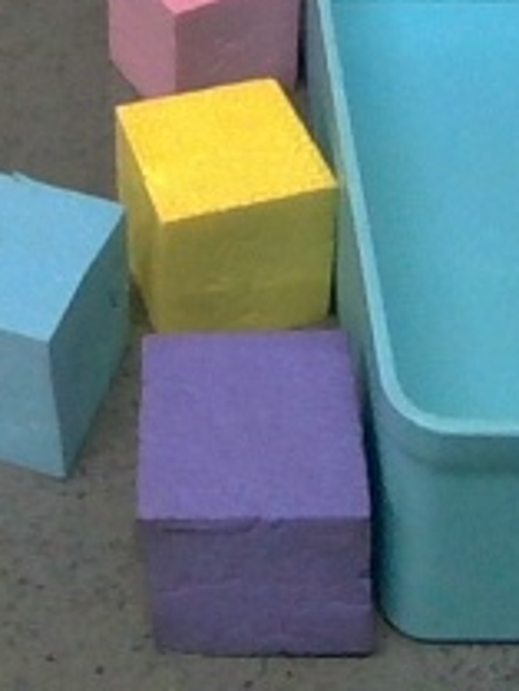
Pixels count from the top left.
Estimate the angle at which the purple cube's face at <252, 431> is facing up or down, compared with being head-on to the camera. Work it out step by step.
Normal (right, down, forward): x=-0.01, y=-0.66, z=-0.75
Result: 38° up
